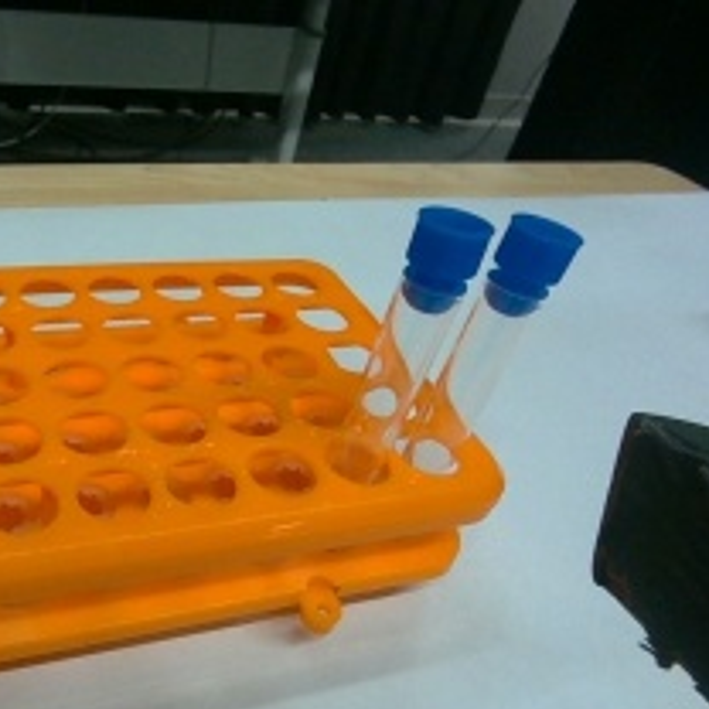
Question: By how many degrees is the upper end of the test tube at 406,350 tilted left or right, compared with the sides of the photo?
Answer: Right by 23 degrees

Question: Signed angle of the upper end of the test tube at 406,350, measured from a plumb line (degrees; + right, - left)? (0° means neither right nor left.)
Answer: 0

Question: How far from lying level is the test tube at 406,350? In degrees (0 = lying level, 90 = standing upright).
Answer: 88 degrees

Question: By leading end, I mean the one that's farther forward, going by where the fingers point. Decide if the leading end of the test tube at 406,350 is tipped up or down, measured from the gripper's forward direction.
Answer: Down

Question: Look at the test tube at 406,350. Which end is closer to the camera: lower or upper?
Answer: Upper

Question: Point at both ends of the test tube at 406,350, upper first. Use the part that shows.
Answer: 464,211 and 351,479

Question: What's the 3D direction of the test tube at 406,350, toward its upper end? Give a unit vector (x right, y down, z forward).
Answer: [0.27, -0.78, -0.57]

